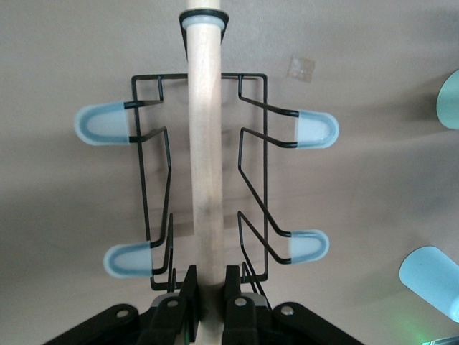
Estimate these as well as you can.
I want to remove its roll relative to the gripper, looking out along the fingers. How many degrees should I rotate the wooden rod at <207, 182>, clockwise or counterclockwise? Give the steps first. Ends: lower <213, 344>; upper <201, 23>
Axis, upper to lower (right, down, forward): (0.02, 0.98, 0.20)
Fingers: (0.01, -0.08, 1.00)
Result: 0°
